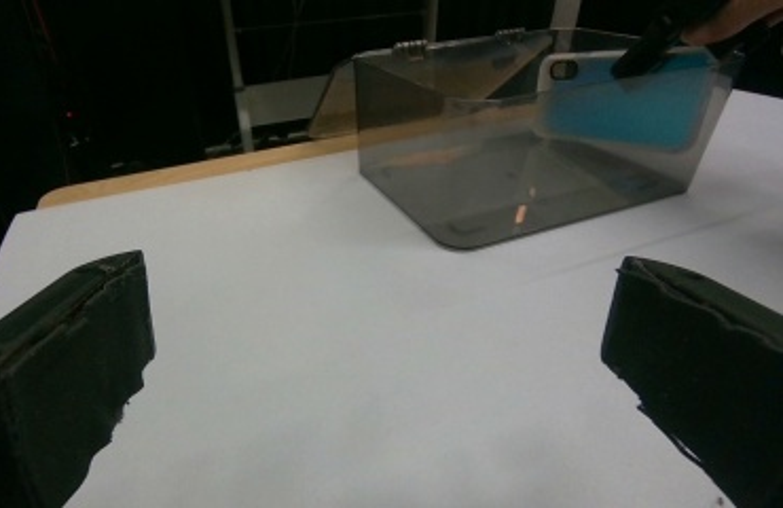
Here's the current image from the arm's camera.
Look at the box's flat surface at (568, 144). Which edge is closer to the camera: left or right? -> The left edge
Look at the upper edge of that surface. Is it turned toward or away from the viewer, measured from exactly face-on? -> Toward the viewer
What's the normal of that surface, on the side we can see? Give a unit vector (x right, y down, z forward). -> x=0.43, y=0.52, z=-0.74
